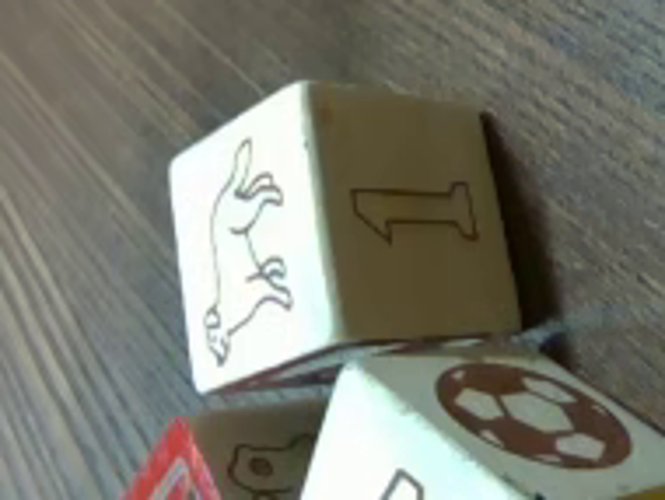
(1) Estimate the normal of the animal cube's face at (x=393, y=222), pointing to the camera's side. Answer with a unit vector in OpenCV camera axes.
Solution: x=0.52, y=-0.27, z=-0.81
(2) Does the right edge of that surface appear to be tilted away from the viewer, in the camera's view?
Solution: yep
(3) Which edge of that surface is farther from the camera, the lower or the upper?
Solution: the upper edge
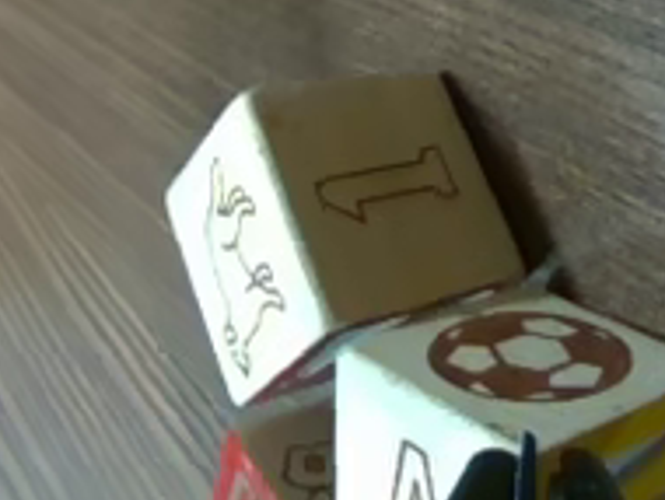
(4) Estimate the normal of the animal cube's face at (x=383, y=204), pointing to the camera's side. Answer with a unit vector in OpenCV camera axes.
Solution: x=0.31, y=-0.37, z=-0.87
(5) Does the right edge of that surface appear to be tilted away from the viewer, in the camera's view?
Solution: yep
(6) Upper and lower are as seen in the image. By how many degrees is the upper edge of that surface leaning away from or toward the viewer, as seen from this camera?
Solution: away from the viewer by 26°
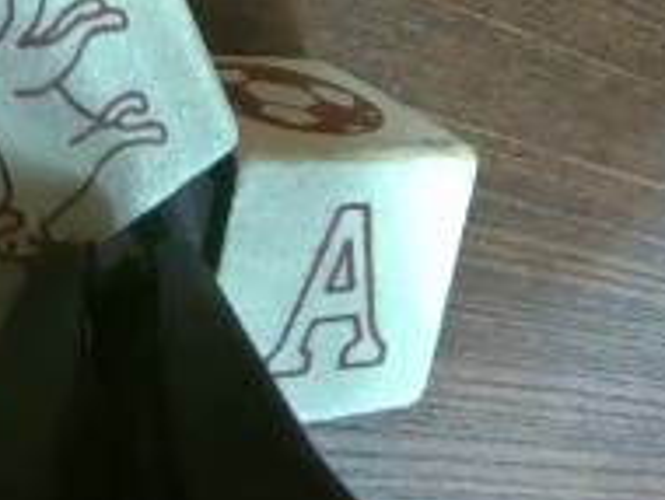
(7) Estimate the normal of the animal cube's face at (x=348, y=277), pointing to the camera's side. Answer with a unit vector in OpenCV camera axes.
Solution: x=0.56, y=0.44, z=-0.70
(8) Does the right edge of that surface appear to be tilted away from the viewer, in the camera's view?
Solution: yep
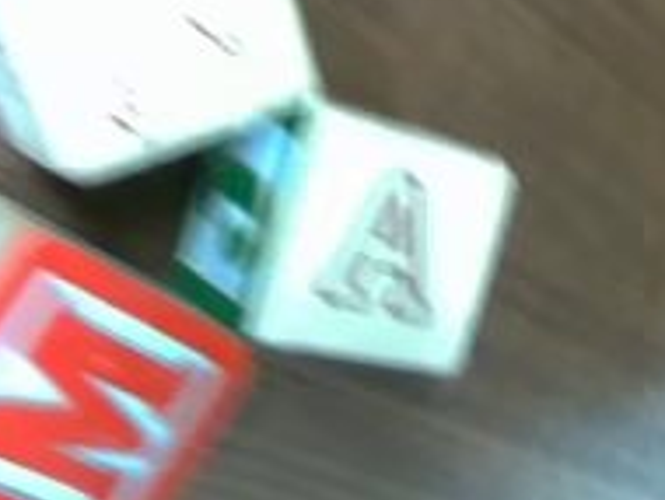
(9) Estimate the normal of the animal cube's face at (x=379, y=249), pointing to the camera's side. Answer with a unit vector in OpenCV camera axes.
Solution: x=0.39, y=0.19, z=-0.90
